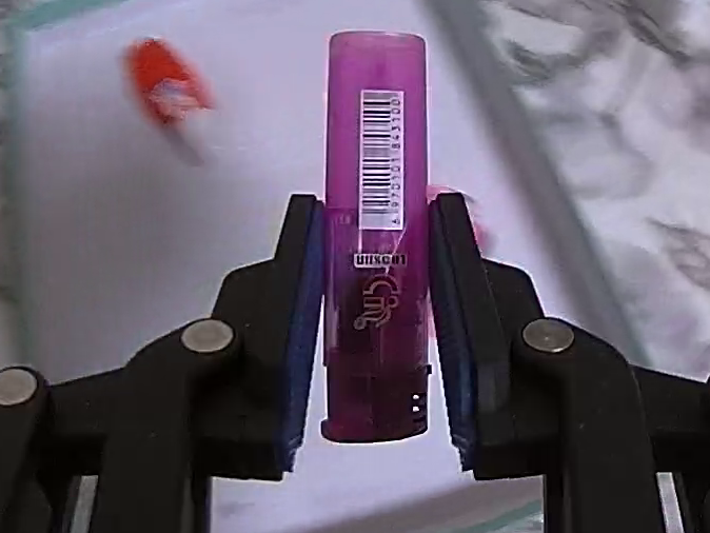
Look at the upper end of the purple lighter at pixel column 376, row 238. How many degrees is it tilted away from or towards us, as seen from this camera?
1° towards us

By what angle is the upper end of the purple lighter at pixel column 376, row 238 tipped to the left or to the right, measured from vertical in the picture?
1° to the right

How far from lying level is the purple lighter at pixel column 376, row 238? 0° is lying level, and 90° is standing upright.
20°

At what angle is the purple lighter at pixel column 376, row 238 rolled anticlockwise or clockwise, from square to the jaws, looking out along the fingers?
1° clockwise

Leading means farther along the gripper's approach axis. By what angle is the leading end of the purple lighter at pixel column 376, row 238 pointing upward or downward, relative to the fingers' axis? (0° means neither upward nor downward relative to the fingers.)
59° upward

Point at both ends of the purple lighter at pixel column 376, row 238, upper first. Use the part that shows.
column 380, row 32 and column 372, row 442

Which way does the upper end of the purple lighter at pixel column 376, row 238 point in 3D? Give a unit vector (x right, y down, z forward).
[0.02, -1.00, -0.06]

